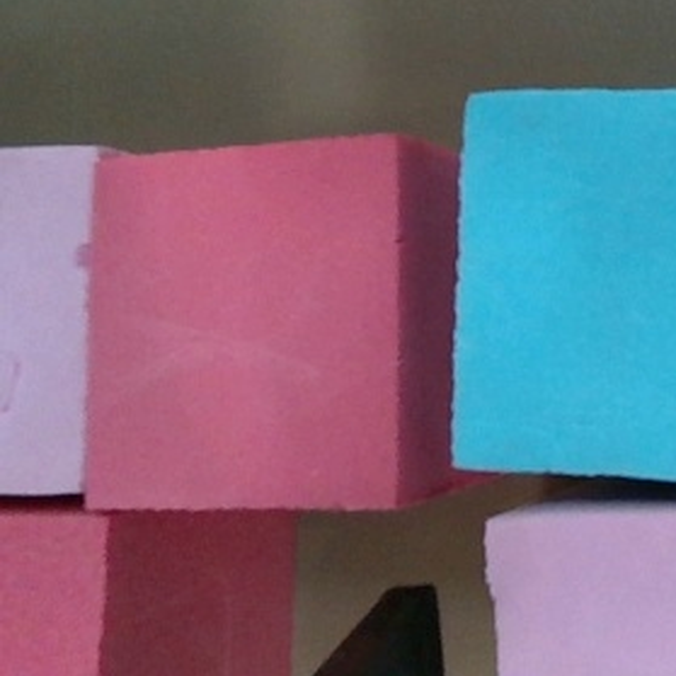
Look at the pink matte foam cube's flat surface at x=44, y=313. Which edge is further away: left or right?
The left edge

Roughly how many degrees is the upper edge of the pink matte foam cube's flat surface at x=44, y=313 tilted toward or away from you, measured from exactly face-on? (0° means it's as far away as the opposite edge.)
4 degrees away from me

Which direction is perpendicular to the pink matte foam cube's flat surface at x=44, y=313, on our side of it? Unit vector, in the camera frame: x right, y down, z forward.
x=-0.57, y=-0.02, z=-0.82

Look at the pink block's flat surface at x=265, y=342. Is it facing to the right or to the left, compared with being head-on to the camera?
To the left

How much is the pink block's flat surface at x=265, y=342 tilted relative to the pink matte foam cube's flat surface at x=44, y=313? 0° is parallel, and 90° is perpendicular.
1 degree

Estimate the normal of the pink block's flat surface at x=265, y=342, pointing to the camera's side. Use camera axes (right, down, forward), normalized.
x=-0.58, y=0.01, z=-0.82

